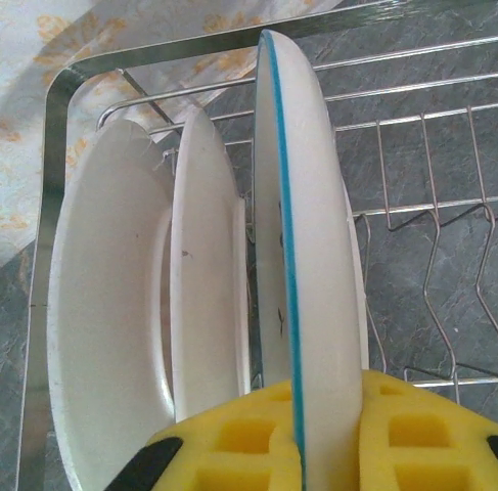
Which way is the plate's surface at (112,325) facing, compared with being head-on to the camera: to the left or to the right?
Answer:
Right.
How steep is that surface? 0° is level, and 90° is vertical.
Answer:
85°.
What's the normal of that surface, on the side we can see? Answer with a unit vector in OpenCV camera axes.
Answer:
x=0.89, y=-0.10, z=-0.44
